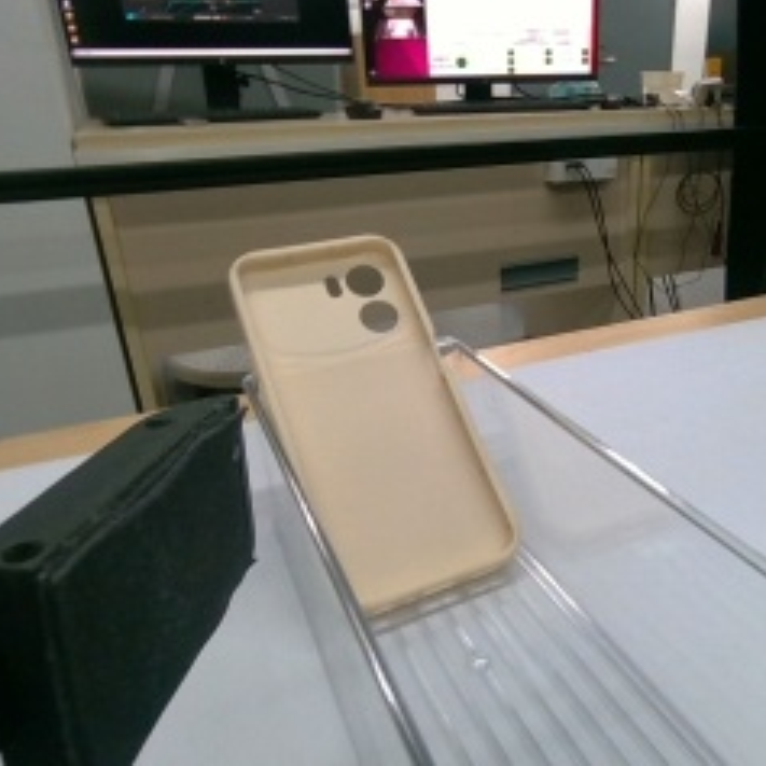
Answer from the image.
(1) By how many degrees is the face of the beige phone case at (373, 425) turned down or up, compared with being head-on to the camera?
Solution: up by 27 degrees
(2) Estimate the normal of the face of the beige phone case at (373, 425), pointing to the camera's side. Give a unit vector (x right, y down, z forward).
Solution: (0.11, -0.50, -0.86)
